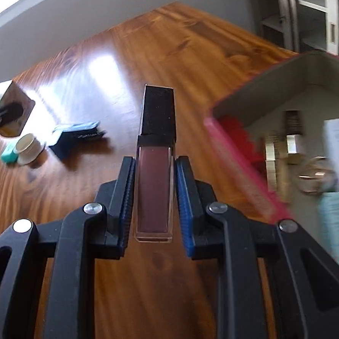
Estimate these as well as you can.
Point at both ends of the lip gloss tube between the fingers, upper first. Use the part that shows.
<160, 85> and <150, 241>
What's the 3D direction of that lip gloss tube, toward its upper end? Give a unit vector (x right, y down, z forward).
x=0.03, y=-0.91, z=0.41
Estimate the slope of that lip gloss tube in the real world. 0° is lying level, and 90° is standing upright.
12°
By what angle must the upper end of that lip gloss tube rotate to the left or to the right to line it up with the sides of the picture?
turn it left by 4°
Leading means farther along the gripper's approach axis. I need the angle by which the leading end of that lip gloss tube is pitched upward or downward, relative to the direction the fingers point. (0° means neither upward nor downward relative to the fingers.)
up by 35°
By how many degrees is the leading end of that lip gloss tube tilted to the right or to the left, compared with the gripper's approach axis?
right by 4°
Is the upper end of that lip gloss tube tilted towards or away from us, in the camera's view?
away
